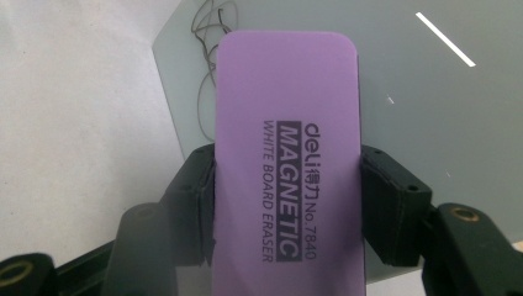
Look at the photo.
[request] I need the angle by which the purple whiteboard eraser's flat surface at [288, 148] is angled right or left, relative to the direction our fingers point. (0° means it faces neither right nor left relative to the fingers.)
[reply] right by 2 degrees
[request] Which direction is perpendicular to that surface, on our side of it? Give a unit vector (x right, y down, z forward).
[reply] (0.05, -0.04, -1.00)
